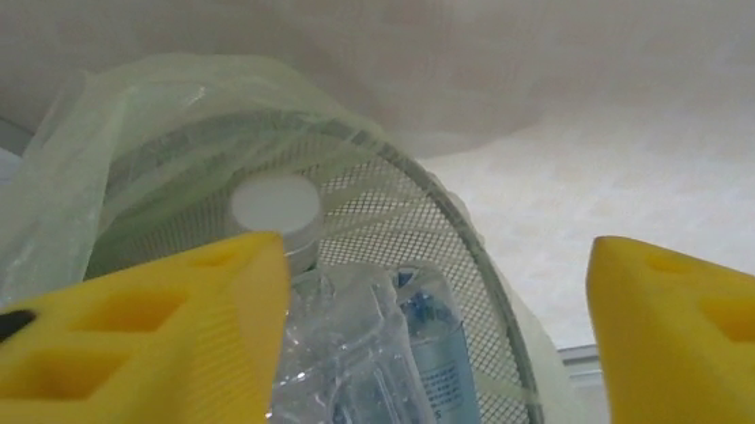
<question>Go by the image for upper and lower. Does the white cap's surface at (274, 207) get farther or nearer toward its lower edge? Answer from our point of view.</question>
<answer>Nearer</answer>
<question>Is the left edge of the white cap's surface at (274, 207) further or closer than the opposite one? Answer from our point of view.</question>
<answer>Closer</answer>
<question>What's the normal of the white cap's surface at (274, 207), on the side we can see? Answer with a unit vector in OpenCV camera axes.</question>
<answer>[0.34, -0.49, -0.80]</answer>
